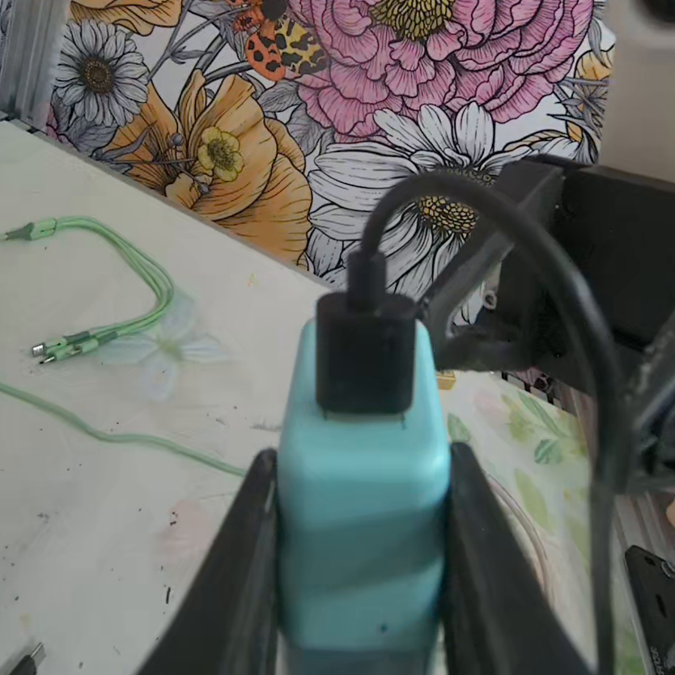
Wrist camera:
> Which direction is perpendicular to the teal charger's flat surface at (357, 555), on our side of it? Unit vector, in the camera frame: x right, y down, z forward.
[-0.01, 0.44, -0.90]
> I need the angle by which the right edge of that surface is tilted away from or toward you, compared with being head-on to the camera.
away by 2 degrees
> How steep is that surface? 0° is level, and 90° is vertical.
75 degrees
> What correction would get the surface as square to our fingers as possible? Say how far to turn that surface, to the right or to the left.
turn it left by 1 degree
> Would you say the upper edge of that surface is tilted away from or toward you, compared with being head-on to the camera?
toward
